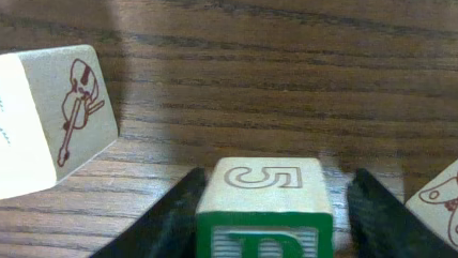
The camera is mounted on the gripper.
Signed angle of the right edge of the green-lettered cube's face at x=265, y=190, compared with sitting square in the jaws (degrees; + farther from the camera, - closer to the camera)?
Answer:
-1
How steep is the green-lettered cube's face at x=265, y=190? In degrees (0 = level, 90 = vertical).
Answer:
87°.
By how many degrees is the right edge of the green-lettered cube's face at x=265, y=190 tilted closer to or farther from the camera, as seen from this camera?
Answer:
Closer by 2°.
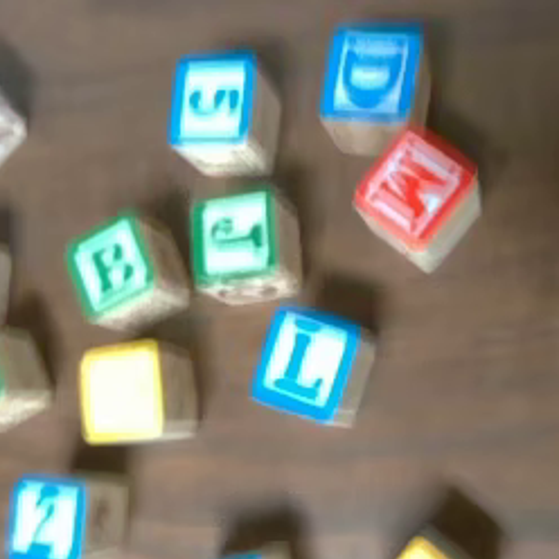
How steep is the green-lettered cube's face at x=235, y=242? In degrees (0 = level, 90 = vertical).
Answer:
1°.
